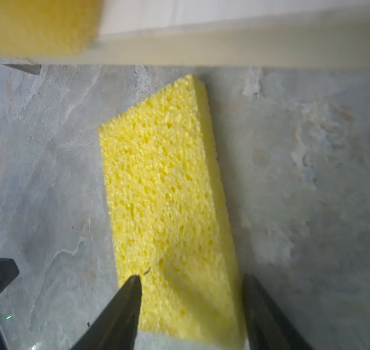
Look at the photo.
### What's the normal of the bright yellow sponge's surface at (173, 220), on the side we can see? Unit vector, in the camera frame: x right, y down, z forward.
(-0.53, 0.01, -0.85)

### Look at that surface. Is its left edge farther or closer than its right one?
farther

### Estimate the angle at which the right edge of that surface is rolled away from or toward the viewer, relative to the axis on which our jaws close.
toward by 31 degrees

